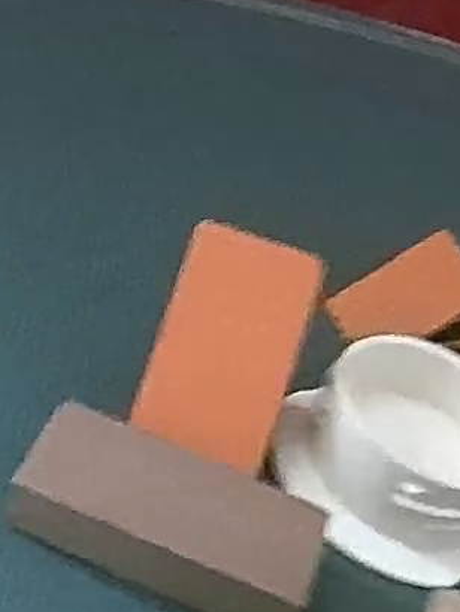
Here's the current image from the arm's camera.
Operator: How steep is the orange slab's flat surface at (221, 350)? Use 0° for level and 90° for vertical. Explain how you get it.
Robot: Normal (right, down, forward): [0.08, -0.26, -0.96]
Up: [0.28, -0.80, -0.53]
Result: 42°
